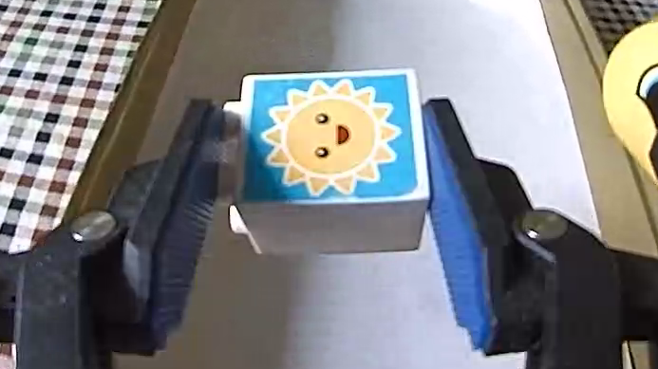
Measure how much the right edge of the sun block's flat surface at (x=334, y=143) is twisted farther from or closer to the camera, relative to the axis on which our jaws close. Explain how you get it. Normal (right, down, forward): (-0.06, -0.41, -0.91)
Line between the fingertips: (1.00, 0.00, 0.03)
Result: closer by 5°
